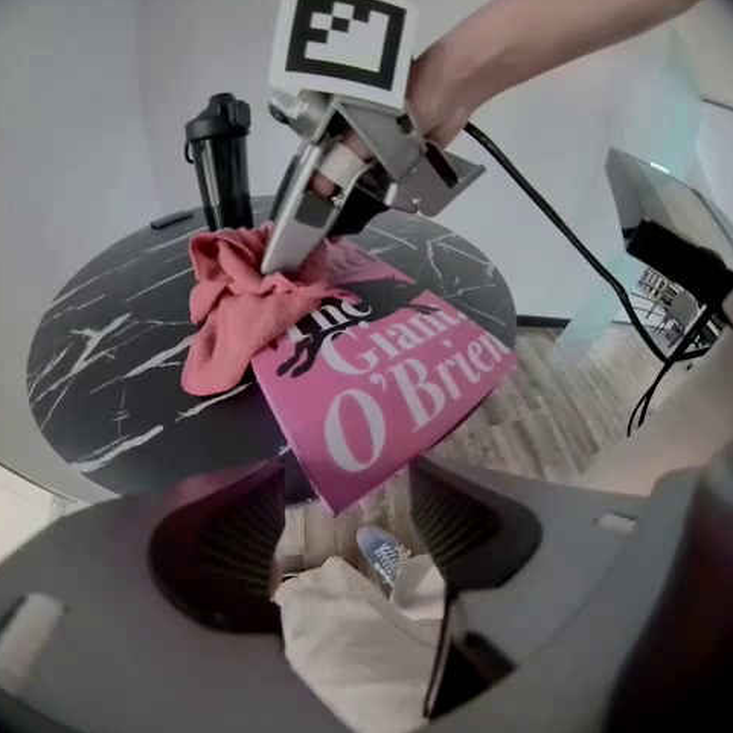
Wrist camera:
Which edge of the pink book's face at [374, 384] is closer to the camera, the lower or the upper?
lower
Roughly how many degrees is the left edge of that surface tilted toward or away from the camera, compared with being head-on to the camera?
toward by 9 degrees
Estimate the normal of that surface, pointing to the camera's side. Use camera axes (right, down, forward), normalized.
x=0.11, y=-0.60, z=-0.79
